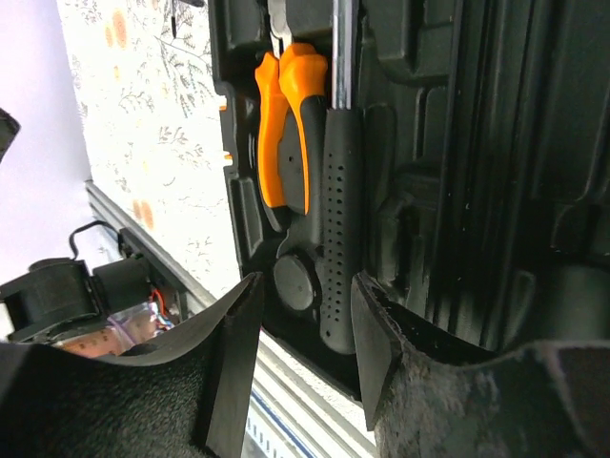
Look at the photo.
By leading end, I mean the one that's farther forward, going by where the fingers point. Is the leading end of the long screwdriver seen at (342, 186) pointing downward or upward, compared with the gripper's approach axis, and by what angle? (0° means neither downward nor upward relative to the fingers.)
upward by 61 deg
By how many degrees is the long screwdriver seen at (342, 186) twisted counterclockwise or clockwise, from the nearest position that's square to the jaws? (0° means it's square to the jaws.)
0 deg
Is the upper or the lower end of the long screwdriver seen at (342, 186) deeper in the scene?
the lower end
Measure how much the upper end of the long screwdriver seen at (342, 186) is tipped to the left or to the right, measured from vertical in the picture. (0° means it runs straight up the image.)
to the right by 1 deg
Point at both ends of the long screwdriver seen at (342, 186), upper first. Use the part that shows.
(345, 0) and (338, 353)
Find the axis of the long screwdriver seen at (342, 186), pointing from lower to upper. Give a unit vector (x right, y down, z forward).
x=-0.01, y=-0.94, z=-0.34
